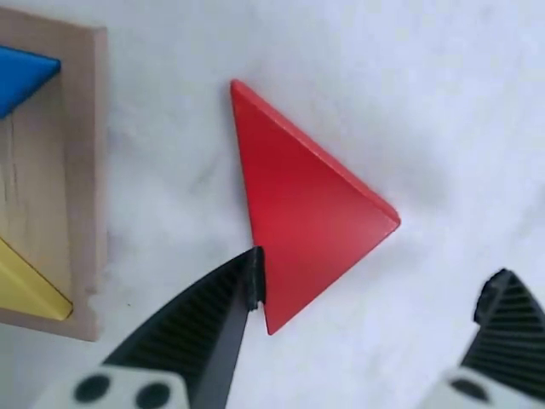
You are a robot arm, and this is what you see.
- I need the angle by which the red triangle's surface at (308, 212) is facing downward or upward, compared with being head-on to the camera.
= down by 26°
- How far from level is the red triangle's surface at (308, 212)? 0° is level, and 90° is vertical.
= 5°
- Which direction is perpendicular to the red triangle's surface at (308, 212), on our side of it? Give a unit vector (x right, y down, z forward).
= [-0.16, 0.42, -0.90]
